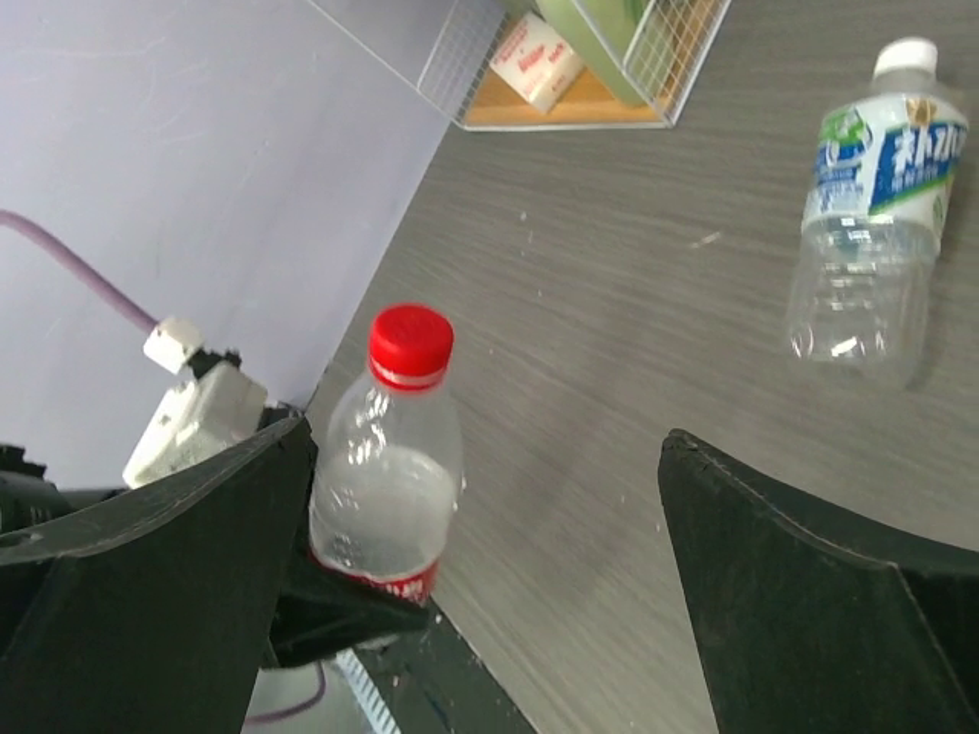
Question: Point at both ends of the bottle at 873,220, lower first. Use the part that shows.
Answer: 841,378 and 912,38

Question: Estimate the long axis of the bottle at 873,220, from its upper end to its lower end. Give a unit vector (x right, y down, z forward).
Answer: [-0.26, 0.96, -0.09]

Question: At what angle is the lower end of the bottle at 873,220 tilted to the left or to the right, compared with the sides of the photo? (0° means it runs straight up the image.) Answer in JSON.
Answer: {"direction": "left", "degrees": 12}

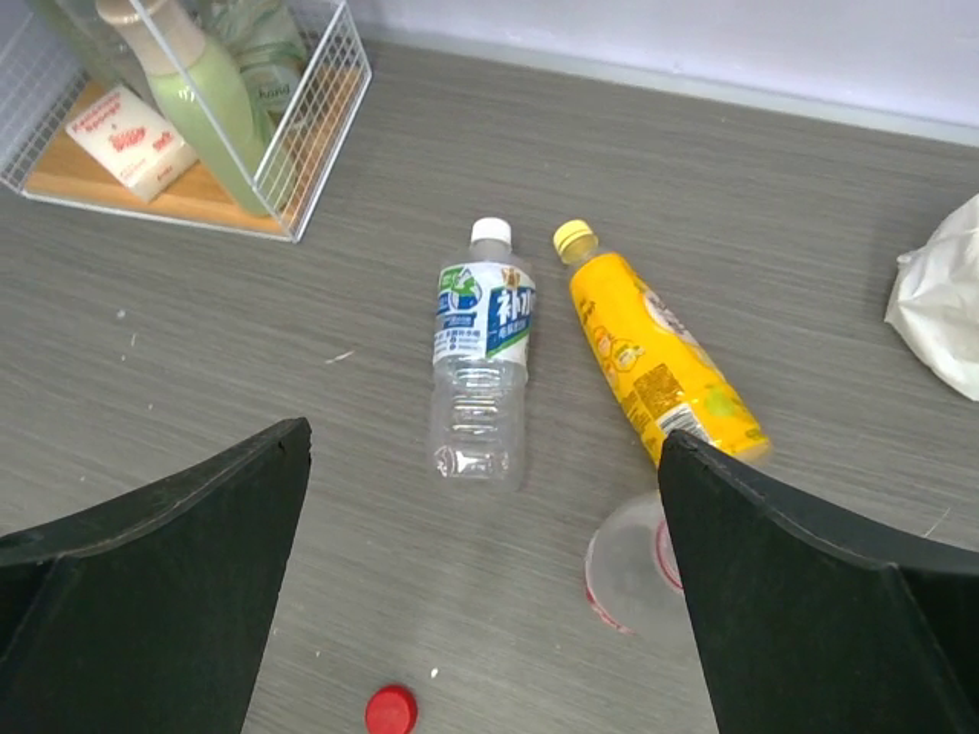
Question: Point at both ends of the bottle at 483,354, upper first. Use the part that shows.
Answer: 497,218 and 469,490

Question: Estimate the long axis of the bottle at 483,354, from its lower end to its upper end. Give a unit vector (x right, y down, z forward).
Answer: [0.09, -0.95, 0.31]

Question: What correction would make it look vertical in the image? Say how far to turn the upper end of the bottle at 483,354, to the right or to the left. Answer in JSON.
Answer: {"turn": "left", "degrees": 6}

